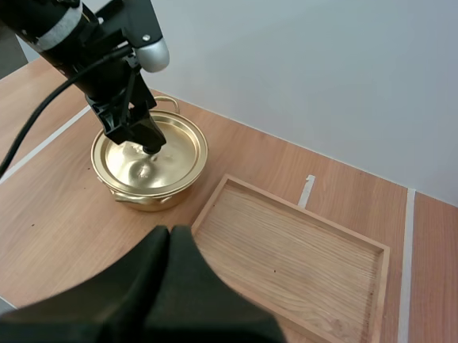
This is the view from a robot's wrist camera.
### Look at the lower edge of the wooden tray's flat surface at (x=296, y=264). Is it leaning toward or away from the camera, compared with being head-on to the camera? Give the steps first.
Normal (right, down, forward): (0.11, -0.62, -0.78)
Result: toward

